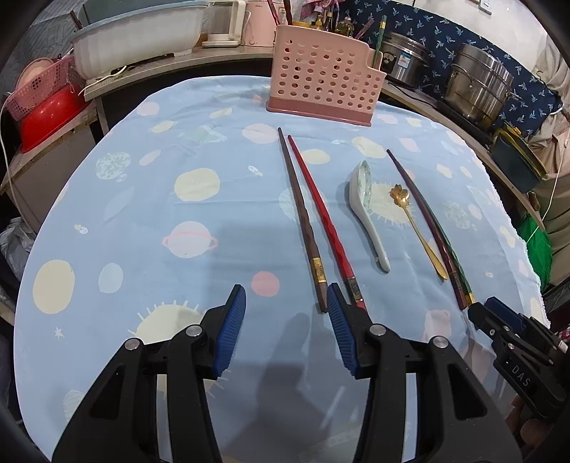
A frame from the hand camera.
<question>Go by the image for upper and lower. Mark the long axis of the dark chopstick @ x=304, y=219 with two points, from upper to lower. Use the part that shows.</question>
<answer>x=278, y=127 and x=327, y=312</answer>
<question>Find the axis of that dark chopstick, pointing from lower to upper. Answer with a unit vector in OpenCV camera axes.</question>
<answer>(-0.15, -0.80, 0.58)</answer>
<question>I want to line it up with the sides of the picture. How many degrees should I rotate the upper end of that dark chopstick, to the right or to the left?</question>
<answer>turn it 15 degrees right</answer>
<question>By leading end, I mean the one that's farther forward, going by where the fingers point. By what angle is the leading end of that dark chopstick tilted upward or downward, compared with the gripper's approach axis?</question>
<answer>38 degrees up</answer>
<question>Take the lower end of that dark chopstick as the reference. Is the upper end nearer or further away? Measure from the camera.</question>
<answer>further away</answer>
